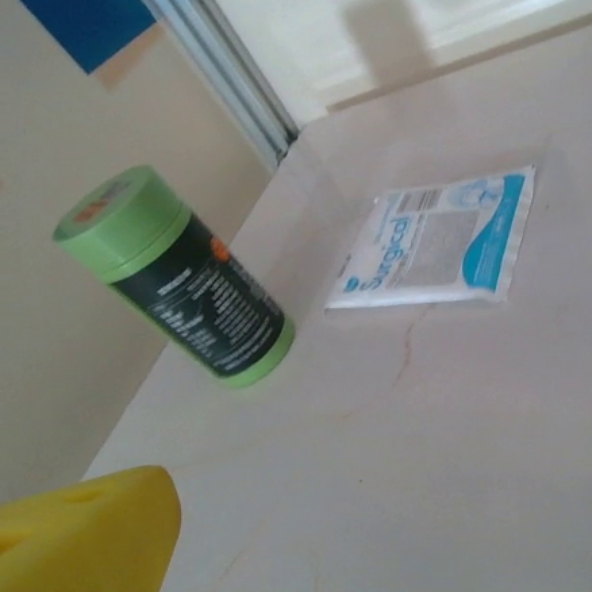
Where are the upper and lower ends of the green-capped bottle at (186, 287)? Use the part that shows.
(93, 190) and (269, 372)

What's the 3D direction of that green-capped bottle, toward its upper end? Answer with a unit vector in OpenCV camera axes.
[-0.53, -0.67, -0.52]

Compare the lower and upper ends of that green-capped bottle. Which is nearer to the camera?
the upper end

